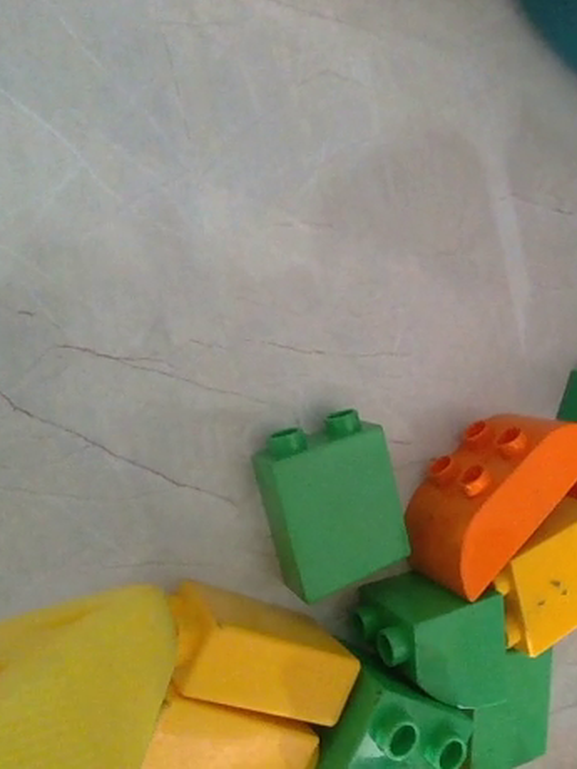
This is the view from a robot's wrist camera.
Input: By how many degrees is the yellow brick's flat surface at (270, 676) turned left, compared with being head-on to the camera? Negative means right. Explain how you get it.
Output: Normal (right, down, forward): x=0.33, y=0.05, z=-0.94
Result: -21
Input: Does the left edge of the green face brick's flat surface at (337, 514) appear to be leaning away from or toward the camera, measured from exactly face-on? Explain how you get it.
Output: Normal (right, down, forward): x=0.33, y=0.06, z=-0.94
Result: Toward the camera.
